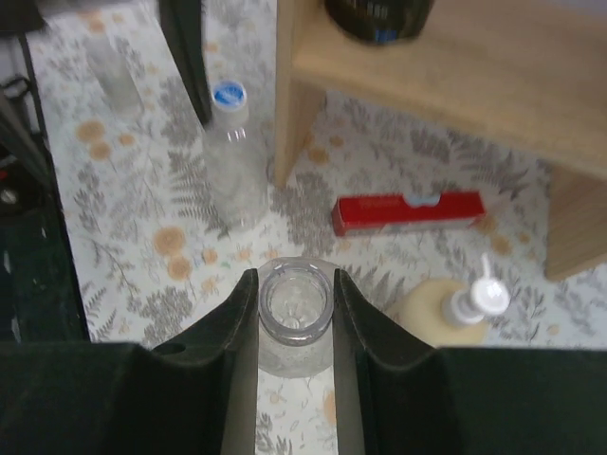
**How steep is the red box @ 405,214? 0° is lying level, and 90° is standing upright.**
1 degree

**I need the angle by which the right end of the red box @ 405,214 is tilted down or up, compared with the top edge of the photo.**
up by 3 degrees

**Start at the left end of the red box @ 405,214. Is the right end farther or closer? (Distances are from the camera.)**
farther

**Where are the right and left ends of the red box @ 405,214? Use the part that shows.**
485,209 and 332,218

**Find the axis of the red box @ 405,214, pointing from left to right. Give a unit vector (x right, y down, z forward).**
[0.99, -0.06, 0.09]

